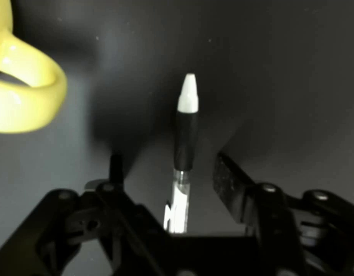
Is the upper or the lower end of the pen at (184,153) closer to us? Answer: upper
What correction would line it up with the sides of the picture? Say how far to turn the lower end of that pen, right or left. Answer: turn it right by 6 degrees
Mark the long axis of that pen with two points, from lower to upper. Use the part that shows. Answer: (176,233) and (192,73)
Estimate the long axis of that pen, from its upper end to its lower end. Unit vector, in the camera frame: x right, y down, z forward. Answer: x=-0.07, y=0.89, z=0.44
